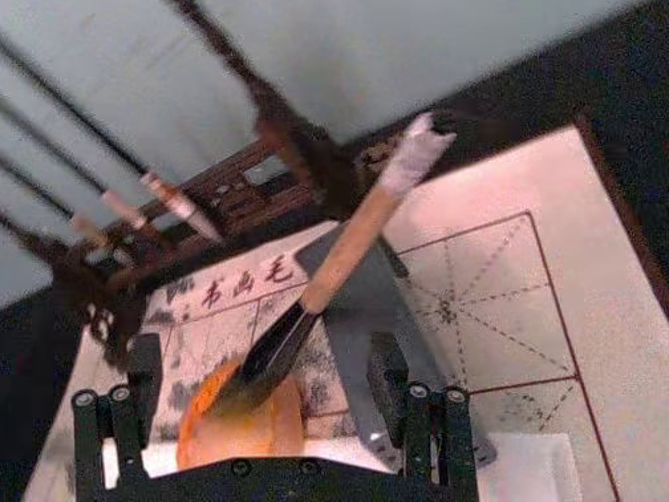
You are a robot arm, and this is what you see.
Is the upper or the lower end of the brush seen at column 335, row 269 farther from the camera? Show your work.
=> Ends: lower column 222, row 425; upper column 445, row 114
Axis, upper to lower (right, down, forward): (-0.45, 0.65, 0.61)
Result: Lower
